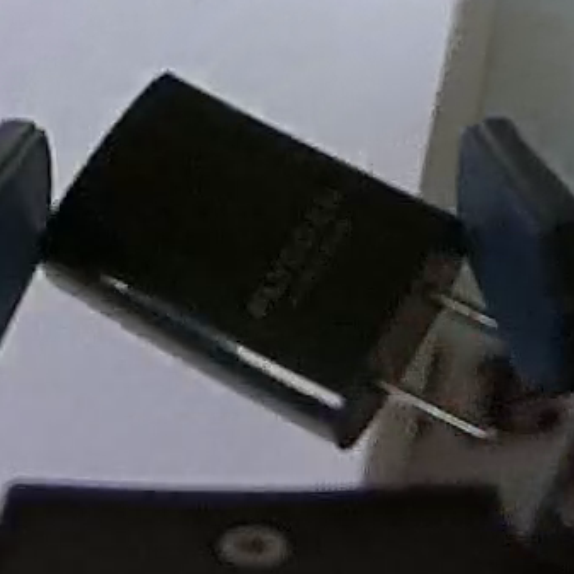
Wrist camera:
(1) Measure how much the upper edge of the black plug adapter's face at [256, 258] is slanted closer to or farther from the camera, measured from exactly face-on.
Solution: 21° farther.
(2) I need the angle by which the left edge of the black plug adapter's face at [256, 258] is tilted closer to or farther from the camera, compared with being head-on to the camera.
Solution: 2° farther.
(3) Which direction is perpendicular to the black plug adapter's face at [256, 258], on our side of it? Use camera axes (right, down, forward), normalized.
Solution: (-0.02, -0.34, -0.94)
